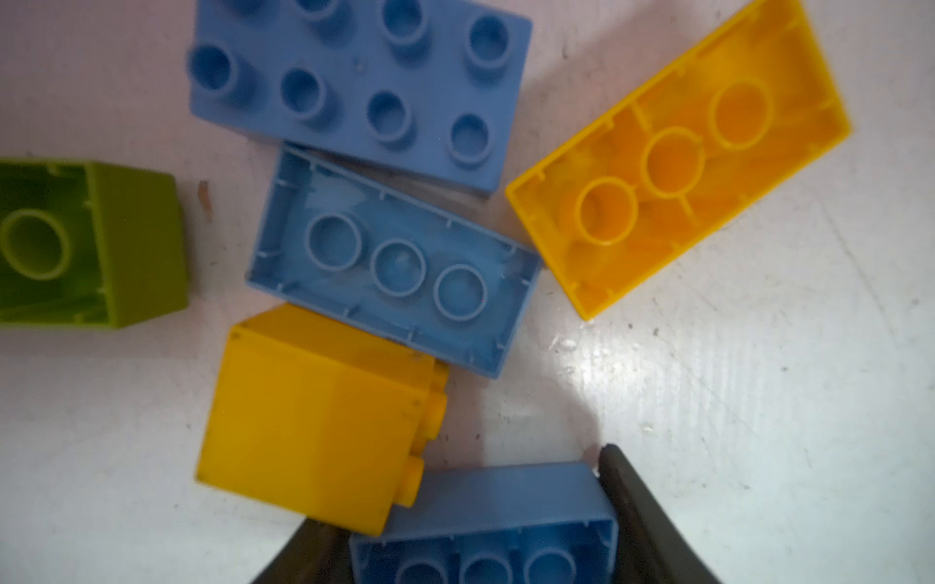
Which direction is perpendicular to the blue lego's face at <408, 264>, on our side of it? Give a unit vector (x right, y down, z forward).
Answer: (0.05, 0.10, -0.99)
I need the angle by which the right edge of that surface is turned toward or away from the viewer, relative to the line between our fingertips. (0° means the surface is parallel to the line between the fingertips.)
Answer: 2° away from the viewer
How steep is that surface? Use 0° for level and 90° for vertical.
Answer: 5°
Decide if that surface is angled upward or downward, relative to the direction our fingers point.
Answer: upward
